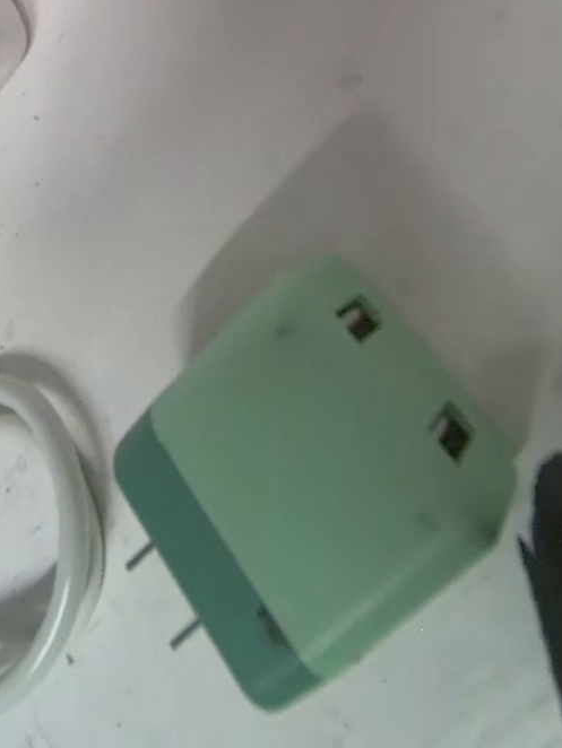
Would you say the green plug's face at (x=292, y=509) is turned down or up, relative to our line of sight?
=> down
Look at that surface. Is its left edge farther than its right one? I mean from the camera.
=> yep
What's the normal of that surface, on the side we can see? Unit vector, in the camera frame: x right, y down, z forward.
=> (-0.38, 0.28, -0.88)
